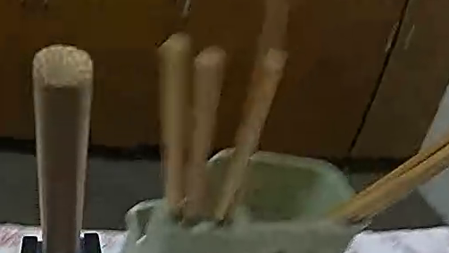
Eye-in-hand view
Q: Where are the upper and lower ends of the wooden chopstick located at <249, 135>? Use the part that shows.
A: <275, 48> and <220, 220>
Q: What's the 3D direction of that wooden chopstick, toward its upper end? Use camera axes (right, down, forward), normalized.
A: [0.17, -0.64, -0.75]
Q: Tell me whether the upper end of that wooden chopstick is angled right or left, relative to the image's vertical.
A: right
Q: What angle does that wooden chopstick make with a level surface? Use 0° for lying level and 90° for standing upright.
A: 66 deg
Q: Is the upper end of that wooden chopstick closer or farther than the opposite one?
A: closer
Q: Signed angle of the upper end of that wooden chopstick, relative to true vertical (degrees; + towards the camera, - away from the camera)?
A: 24
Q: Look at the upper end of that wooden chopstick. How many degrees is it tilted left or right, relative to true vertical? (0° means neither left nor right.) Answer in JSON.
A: {"direction": "left", "degrees": 2}
